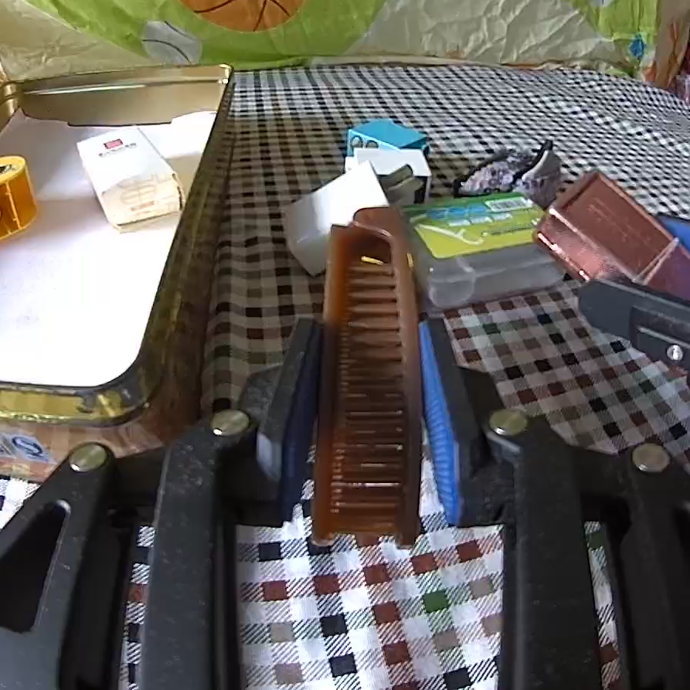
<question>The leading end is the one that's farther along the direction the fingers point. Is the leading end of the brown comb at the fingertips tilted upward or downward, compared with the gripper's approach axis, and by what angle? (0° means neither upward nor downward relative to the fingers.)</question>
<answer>Upward by 33°.</answer>
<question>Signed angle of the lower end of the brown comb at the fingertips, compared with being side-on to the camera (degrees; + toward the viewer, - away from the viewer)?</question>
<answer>25</answer>
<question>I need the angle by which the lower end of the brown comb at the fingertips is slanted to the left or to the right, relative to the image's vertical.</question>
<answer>0°.</answer>
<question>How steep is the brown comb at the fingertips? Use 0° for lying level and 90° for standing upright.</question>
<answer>16°.</answer>
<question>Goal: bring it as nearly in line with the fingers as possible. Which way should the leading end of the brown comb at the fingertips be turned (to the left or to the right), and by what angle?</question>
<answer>Turn it to the left by 1°.</answer>
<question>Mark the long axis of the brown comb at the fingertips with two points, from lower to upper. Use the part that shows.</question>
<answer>(368, 545) and (369, 207)</answer>
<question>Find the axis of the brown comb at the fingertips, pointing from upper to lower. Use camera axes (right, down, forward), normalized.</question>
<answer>x=-0.03, y=0.90, z=-0.44</answer>
